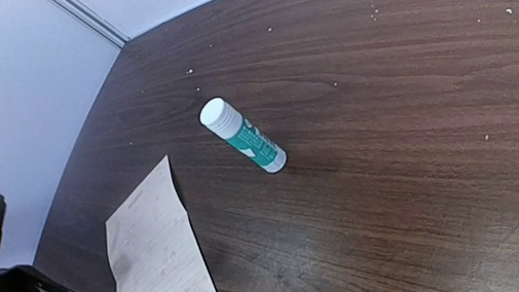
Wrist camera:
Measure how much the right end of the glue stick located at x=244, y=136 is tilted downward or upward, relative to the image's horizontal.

39 degrees down

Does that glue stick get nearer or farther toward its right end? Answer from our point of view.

farther

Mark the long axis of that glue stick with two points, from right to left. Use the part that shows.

x=283, y=167 and x=205, y=105

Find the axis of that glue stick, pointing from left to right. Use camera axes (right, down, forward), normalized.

(0.58, 0.47, 0.67)

